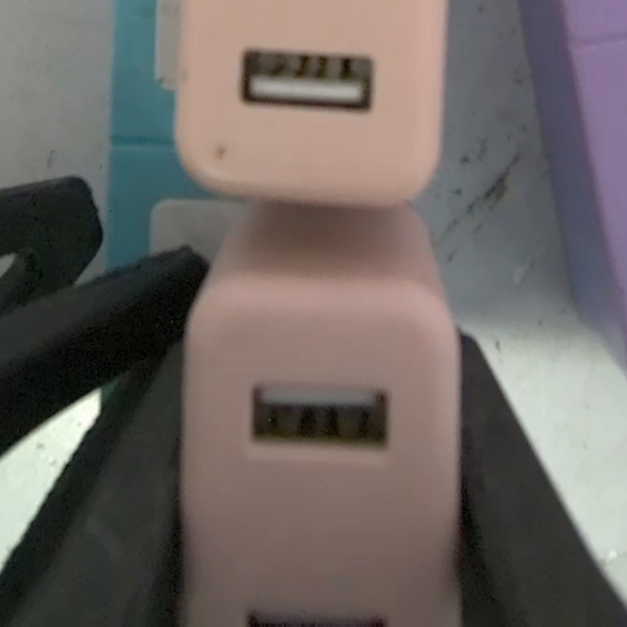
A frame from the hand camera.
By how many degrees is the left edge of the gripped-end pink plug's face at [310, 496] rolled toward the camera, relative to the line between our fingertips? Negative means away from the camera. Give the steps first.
Normal (right, down, forward): [-0.07, 0.35, -0.93]
Line between the fingertips: [1.00, -0.01, 0.01]
Result: -4

